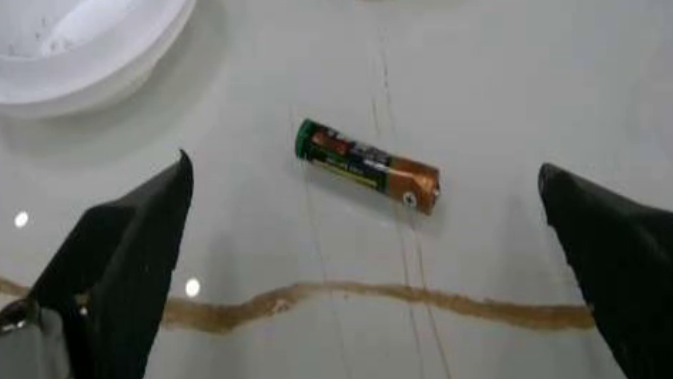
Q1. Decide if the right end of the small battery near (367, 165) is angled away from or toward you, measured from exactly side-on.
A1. toward

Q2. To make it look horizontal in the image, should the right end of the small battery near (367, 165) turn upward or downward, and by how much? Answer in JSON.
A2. {"turn": "up", "degrees": 22}

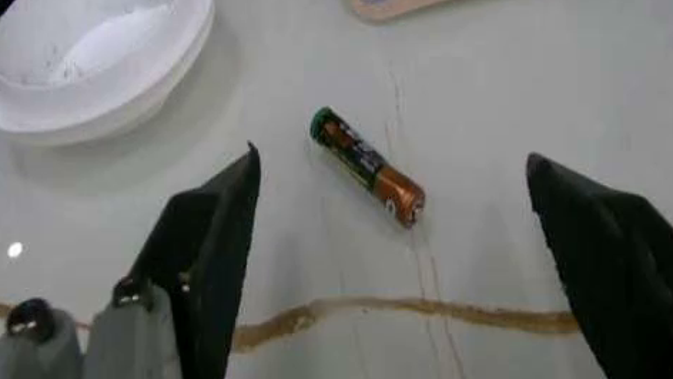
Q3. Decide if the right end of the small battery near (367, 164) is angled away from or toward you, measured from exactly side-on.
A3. toward

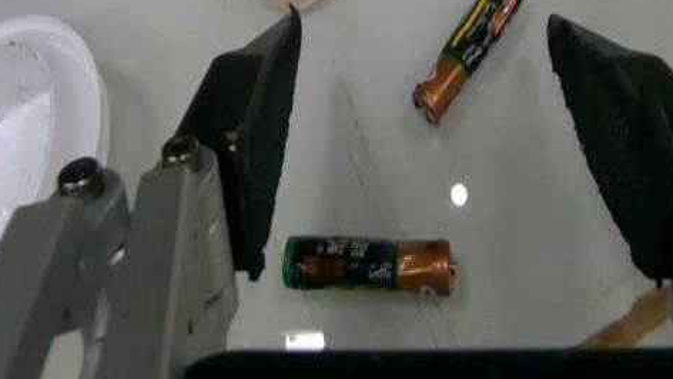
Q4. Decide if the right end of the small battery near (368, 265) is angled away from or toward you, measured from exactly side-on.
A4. toward

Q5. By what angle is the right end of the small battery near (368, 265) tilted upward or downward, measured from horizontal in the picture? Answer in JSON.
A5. {"direction": "down", "degrees": 2}

